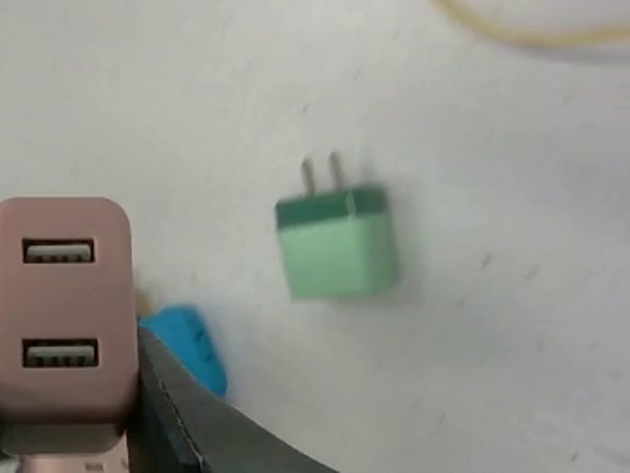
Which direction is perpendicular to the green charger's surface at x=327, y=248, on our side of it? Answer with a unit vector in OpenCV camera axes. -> [-0.45, 0.11, -0.88]
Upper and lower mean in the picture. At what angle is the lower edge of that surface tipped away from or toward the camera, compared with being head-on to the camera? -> away by 8°
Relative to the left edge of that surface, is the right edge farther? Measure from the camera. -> no
